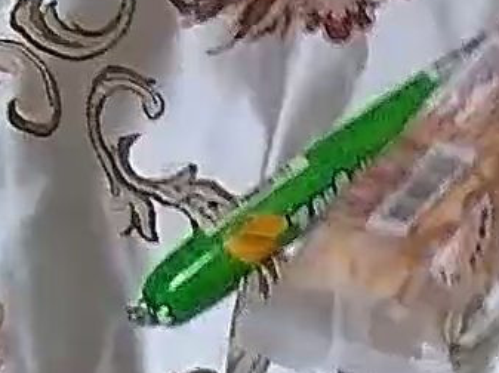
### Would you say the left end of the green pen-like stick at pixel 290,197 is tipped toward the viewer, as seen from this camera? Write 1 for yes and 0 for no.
1

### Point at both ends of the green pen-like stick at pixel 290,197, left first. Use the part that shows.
143,331 and 446,72

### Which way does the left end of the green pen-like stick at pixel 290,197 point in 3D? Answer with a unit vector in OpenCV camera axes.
(-0.78, 0.60, -0.14)

